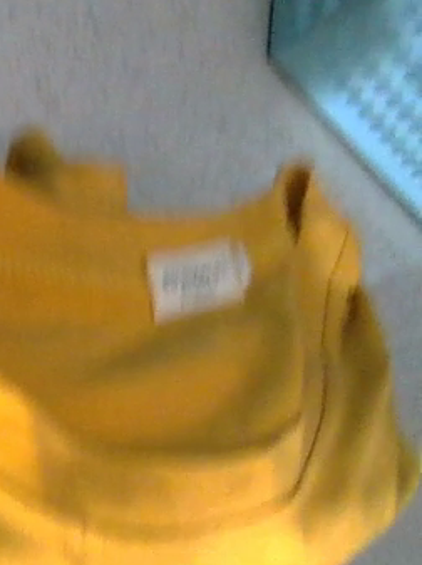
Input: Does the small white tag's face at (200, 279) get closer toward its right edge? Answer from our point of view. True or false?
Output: False.
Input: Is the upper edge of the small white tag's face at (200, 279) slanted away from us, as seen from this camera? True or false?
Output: True.
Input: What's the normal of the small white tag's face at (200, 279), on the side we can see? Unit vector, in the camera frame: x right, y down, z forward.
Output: [0.76, -0.30, -0.57]
